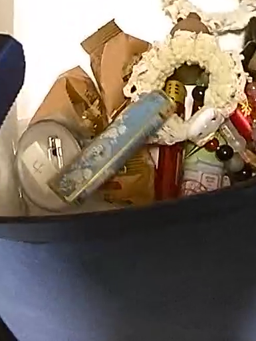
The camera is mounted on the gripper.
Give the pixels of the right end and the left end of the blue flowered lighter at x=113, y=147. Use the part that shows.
x=167, y=94 and x=57, y=197

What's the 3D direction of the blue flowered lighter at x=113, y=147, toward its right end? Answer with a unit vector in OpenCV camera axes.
[0.70, -0.72, 0.04]

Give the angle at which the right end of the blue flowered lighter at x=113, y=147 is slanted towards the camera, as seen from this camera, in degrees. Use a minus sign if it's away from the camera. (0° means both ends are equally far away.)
-4

